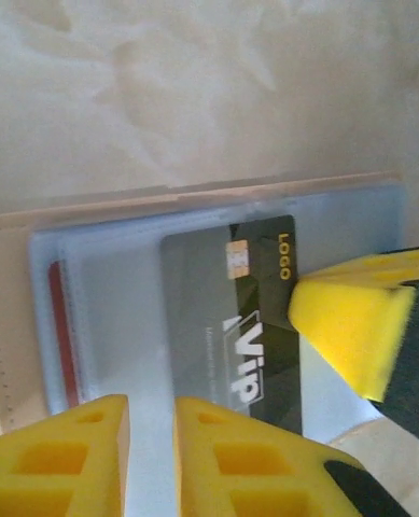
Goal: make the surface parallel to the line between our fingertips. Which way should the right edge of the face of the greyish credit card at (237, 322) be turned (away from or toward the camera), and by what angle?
turn it toward the camera by 29°

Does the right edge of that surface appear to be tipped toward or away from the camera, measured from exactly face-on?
away from the camera

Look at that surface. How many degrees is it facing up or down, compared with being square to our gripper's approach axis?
up by 21°

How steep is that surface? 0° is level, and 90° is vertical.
2°

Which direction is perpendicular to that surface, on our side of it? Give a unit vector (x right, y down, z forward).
[0.60, 0.07, -0.80]

